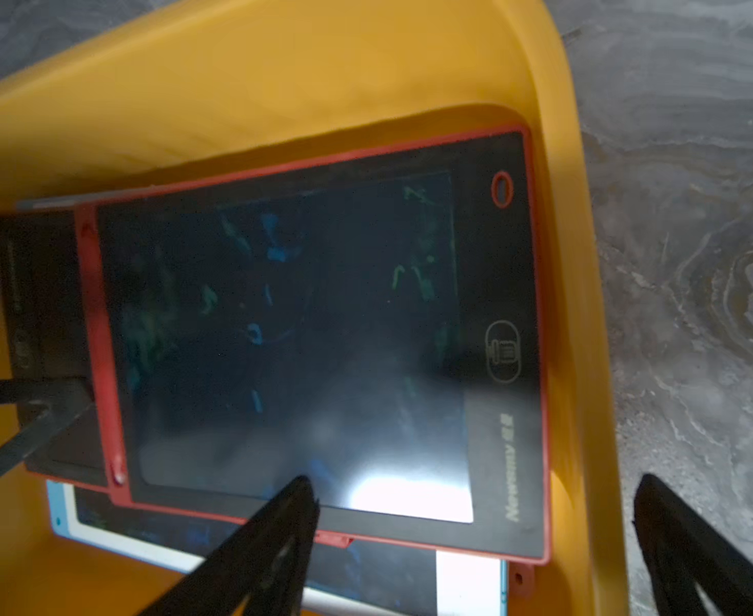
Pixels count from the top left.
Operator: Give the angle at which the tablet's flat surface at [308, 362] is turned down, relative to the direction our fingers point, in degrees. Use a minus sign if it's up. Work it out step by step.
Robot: Normal (right, down, forward): x=-0.53, y=0.02, z=-0.85
Fingers: x=0.26, y=-0.46, z=0.85
Result: -26
